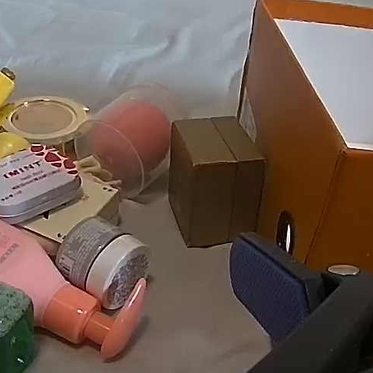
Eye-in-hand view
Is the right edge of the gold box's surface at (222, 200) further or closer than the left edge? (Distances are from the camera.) Further
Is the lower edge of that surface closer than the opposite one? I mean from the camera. No
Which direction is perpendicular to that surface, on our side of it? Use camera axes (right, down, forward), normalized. (0.20, 0.54, -0.82)
